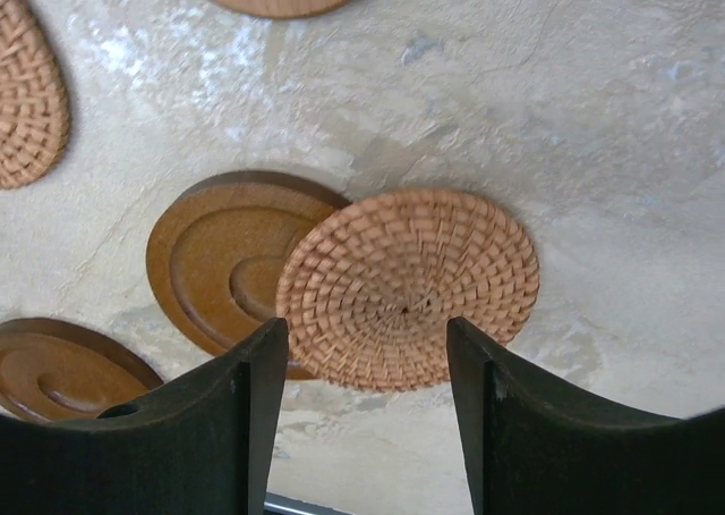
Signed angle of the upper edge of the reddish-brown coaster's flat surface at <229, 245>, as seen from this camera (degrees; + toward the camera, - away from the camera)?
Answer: 42
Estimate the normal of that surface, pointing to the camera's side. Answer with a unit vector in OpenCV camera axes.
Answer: [-0.02, 0.67, -0.74]
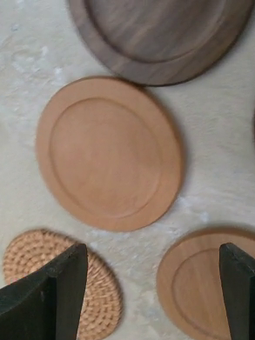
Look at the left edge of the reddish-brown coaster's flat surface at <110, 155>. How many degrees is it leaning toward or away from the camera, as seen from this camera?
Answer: 26 degrees away.
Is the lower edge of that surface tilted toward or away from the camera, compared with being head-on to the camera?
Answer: Away.
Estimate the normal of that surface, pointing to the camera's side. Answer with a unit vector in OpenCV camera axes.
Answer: [-0.38, 0.31, -0.87]
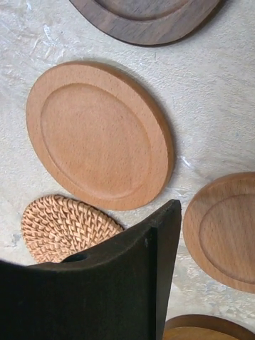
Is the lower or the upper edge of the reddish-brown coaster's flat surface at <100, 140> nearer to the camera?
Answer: Upper.
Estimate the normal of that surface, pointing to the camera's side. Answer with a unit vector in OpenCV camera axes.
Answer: [-0.50, 0.45, -0.74]
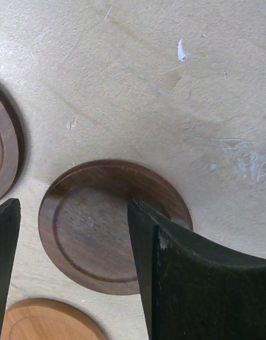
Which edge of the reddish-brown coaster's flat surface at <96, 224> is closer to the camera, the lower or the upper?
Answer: Upper.
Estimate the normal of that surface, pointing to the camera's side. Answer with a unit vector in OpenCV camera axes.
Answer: [-0.03, 0.35, -0.94]
